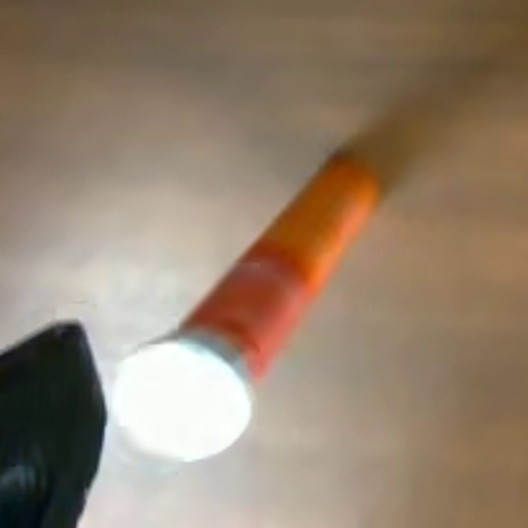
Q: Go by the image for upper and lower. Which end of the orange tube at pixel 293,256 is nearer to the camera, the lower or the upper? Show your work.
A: Ends: lower 215,355; upper 365,165
Axis, upper to lower (right, down, forward): [-0.38, 0.47, -0.80]
Result: lower
